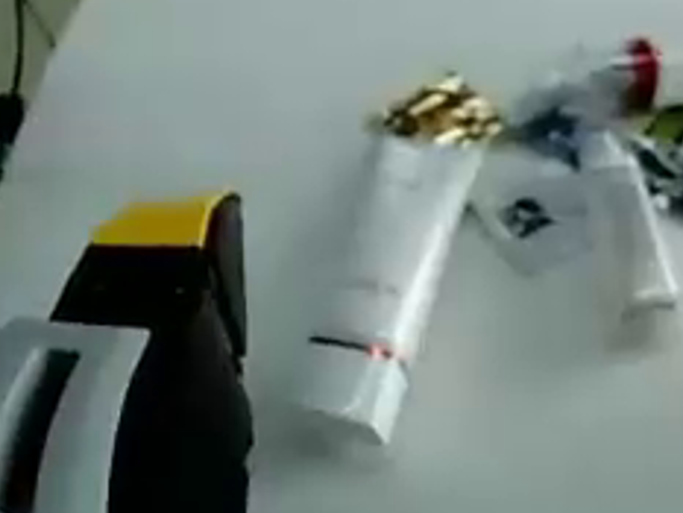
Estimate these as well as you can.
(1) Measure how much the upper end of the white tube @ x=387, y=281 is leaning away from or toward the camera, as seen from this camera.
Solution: 43 deg away
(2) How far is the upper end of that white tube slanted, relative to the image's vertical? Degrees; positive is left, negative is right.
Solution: -19
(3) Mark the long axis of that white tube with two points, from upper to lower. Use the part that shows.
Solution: x=441, y=130 and x=338, y=429
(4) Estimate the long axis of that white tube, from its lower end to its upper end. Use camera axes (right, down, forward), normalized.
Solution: [0.33, -0.70, 0.64]
